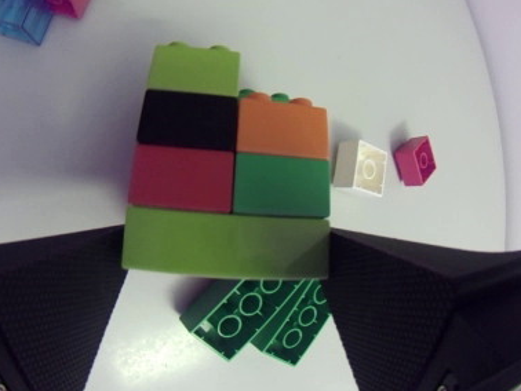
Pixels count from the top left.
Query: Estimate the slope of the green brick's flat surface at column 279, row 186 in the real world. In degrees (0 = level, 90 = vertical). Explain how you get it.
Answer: Normal (right, down, forward): x=0.22, y=-0.19, z=-0.96
Up: x=0.51, y=0.04, z=-0.86
Result: 22°
